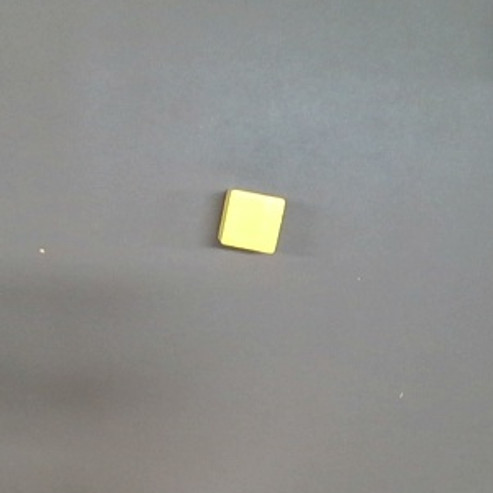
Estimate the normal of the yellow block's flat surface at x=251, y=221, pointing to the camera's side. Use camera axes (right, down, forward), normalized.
x=0.02, y=0.03, z=-1.00
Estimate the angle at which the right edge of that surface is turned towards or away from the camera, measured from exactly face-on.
Away by 2 degrees
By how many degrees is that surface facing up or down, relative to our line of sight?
0 degrees
